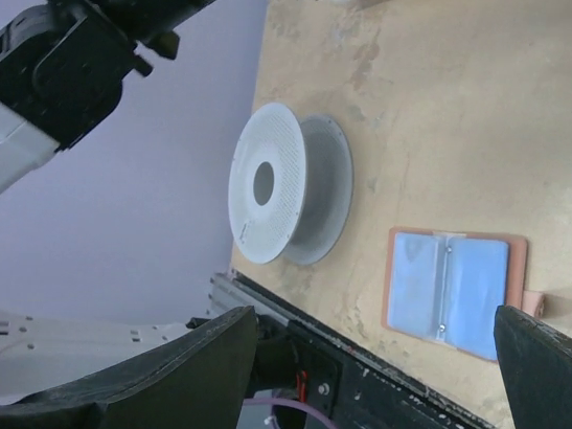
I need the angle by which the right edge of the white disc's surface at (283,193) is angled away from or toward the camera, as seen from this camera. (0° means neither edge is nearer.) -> 60° toward
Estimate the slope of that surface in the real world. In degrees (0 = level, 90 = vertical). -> 1°
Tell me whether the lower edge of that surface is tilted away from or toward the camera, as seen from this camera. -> toward
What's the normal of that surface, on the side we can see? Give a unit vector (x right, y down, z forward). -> x=-0.86, y=-0.08, z=-0.50
